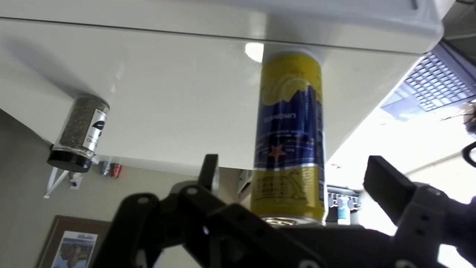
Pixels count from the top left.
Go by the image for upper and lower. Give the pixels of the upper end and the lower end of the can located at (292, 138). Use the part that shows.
(294, 50) and (290, 226)
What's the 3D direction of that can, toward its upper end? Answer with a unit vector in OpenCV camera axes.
[0.10, -0.90, 0.42]
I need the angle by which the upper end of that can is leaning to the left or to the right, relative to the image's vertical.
1 degree to the right
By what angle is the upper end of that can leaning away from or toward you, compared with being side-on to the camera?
27 degrees away from me
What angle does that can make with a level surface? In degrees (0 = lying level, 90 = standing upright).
89 degrees
